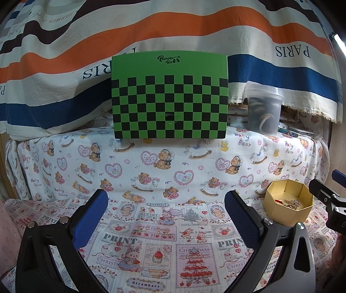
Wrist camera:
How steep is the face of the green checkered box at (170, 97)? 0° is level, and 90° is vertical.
87 degrees
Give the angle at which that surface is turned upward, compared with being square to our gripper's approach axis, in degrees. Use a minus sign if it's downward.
-6
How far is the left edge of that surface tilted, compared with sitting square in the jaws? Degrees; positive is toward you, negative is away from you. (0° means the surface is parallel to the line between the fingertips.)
-3
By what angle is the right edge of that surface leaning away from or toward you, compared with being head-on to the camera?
0 degrees
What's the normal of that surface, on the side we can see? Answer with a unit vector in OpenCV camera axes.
(0.02, 0.33, -0.94)
